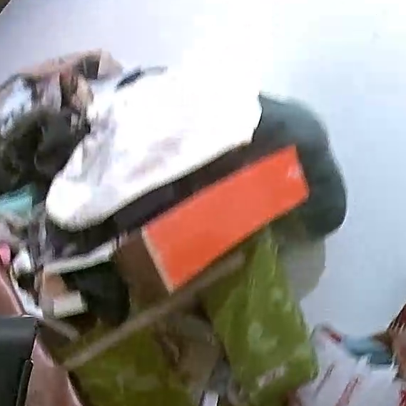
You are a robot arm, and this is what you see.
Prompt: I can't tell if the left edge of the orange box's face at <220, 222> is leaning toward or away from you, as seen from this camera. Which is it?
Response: Toward me

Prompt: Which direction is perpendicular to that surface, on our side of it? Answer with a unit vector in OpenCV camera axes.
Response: x=0.45, y=-0.18, z=-0.87

